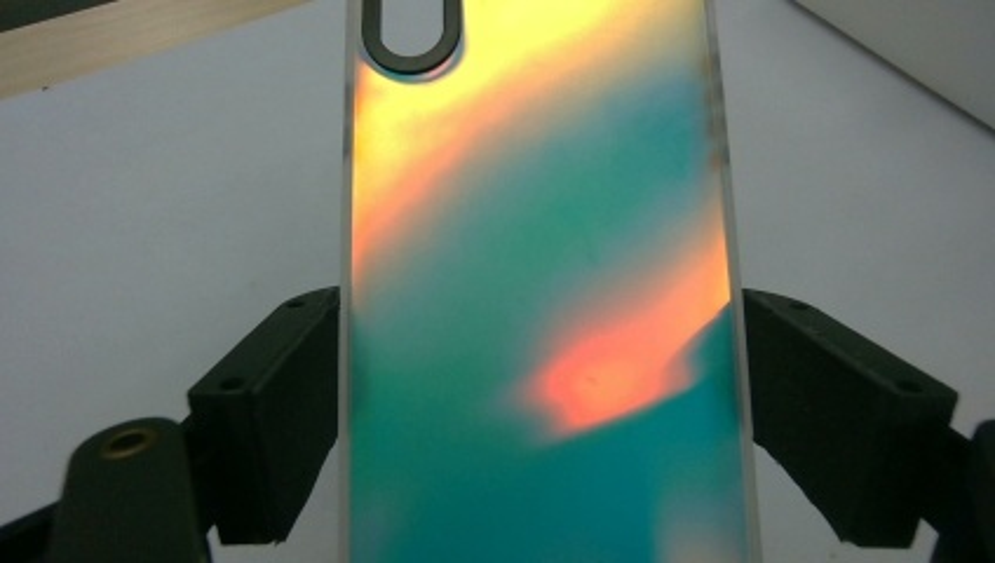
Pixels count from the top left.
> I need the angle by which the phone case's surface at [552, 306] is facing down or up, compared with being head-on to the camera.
4 degrees up
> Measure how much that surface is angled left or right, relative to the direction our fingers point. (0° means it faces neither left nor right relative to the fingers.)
1 degree right
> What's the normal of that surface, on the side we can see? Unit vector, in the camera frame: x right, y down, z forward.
(0.02, -0.12, -0.99)
